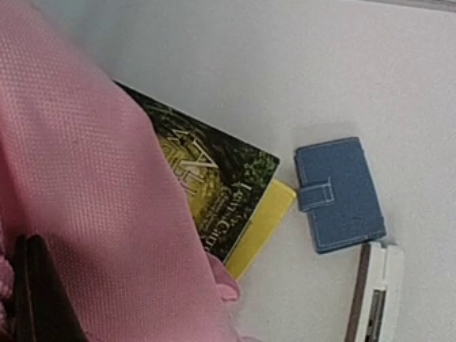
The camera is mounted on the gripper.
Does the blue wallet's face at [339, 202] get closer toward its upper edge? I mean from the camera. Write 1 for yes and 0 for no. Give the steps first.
Normal (right, down, forward): x=0.01, y=-0.38, z=-0.92
Result: 0
